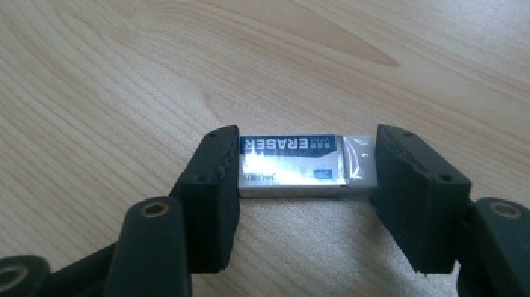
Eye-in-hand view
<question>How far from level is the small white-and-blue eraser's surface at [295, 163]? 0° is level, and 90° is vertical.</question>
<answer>7°</answer>
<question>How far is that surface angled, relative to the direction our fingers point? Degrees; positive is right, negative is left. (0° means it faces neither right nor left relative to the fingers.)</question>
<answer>-6</answer>
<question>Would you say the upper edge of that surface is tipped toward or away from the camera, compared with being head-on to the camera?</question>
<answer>away from the camera</answer>
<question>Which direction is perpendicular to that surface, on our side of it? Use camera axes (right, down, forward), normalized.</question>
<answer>[-0.12, -0.25, -0.96]</answer>
